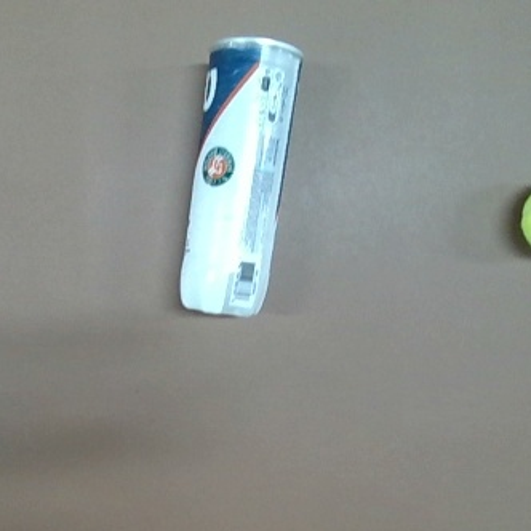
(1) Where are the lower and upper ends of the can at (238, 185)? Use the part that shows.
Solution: (221, 315) and (256, 37)
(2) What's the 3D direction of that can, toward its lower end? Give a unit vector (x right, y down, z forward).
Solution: (-0.13, 0.99, 0.03)
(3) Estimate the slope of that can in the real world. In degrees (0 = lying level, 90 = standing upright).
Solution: 0 degrees
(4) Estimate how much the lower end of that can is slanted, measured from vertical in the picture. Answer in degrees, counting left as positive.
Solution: 7
